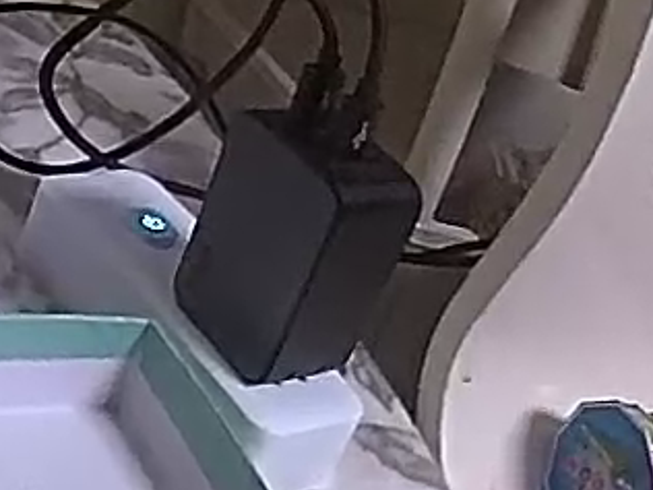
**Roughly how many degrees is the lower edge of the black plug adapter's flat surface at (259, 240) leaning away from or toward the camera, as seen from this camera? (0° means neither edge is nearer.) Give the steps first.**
Normal (right, down, forward): [-0.62, 0.13, -0.77]
Result: away by 10°

